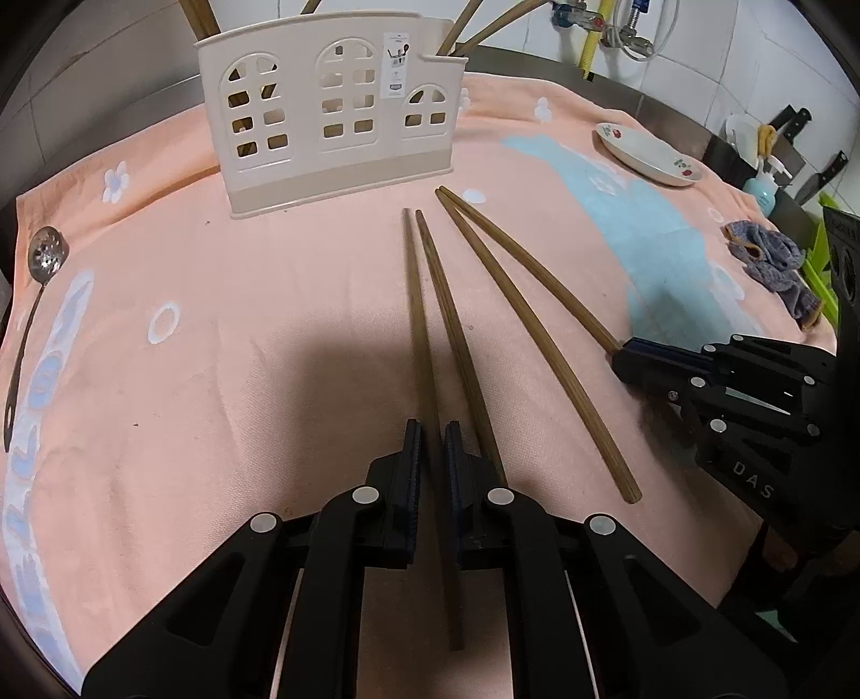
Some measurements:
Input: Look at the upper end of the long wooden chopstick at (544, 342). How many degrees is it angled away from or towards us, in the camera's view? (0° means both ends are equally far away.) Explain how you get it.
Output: Ends: upper (435, 191); lower (635, 503)
Axis, lower to upper (right, down, forward): x=-0.35, y=-0.78, z=0.52
Result: 32° away
